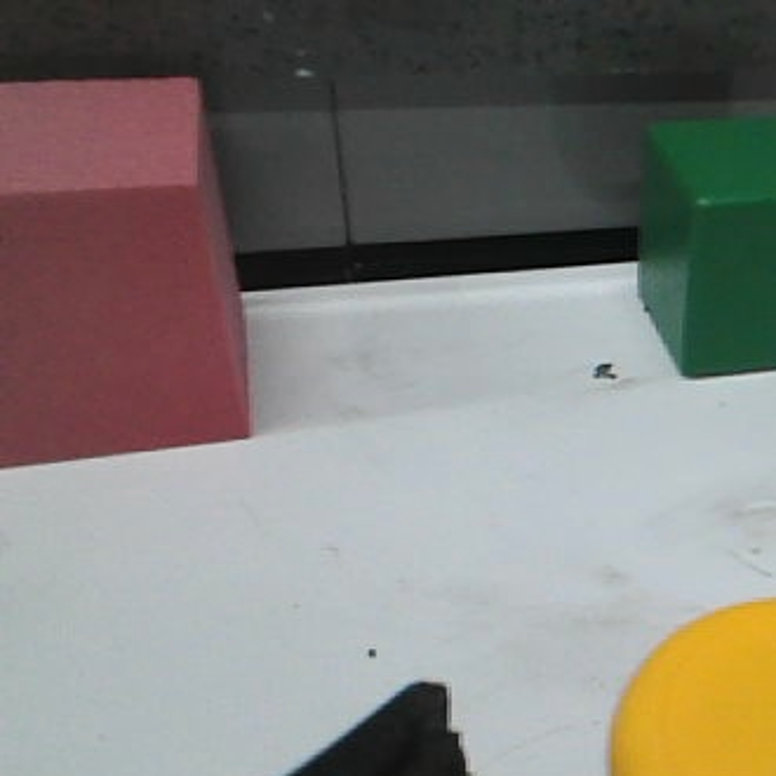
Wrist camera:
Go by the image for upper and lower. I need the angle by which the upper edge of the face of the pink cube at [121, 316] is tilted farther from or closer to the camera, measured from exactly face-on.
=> 30° closer to the camera
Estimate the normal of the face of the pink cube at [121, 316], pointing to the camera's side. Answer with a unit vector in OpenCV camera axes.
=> x=0.11, y=0.54, z=-0.83
